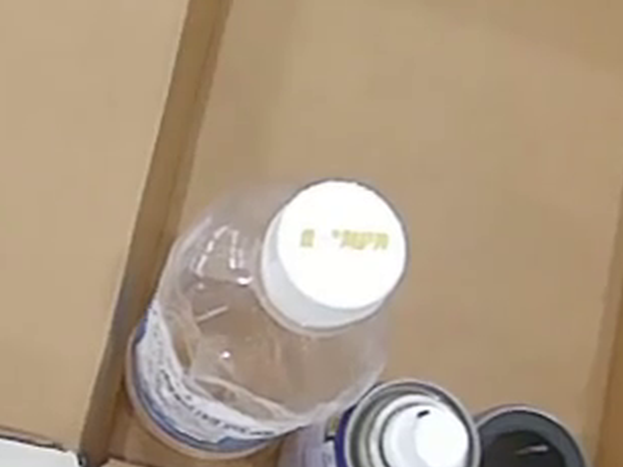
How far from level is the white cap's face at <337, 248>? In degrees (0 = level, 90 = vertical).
2°
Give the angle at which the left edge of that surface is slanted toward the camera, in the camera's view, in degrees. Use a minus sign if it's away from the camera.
14
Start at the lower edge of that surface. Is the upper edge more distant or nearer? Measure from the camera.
more distant
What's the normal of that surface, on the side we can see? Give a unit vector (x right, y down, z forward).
x=0.20, y=-0.28, z=-0.94
